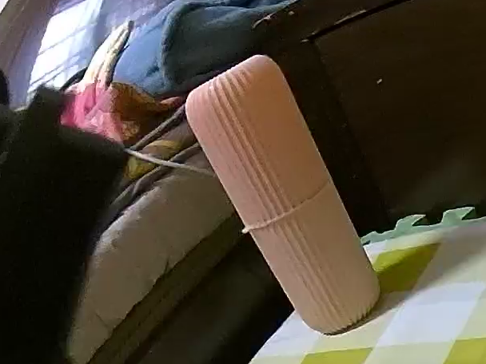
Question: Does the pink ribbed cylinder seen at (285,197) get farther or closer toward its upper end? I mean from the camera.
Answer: Closer.

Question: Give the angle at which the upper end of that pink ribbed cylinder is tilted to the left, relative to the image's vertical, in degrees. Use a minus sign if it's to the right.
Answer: 27

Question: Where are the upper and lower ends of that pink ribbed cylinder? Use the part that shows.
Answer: (224,72) and (352,324)

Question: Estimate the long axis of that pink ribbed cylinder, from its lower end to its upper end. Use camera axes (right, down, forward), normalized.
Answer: (-0.49, -0.85, -0.19)

